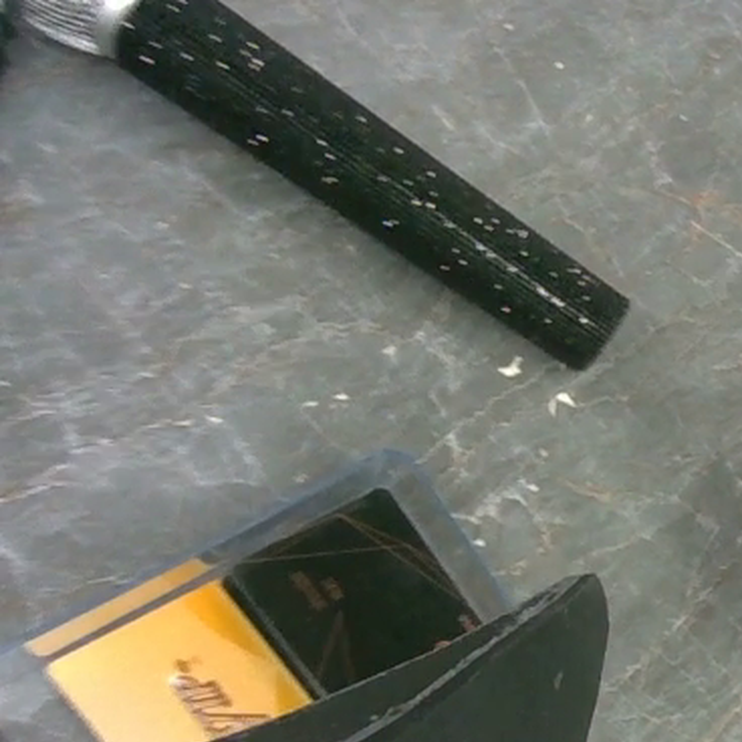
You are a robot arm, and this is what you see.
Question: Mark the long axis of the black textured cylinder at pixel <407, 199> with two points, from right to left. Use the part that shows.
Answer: <608, 339> and <132, 11>

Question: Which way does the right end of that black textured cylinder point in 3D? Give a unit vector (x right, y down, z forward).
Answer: (0.83, 0.55, -0.07)

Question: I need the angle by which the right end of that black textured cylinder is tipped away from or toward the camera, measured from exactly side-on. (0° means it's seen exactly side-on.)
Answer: 8 degrees toward.

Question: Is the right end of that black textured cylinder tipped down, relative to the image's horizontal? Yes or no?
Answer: Yes.

